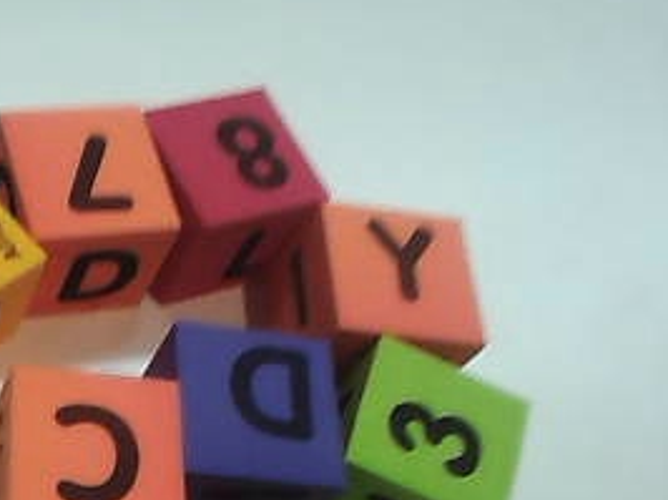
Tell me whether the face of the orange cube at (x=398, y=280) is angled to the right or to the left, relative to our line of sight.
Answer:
Right
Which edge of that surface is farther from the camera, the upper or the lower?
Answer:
Upper
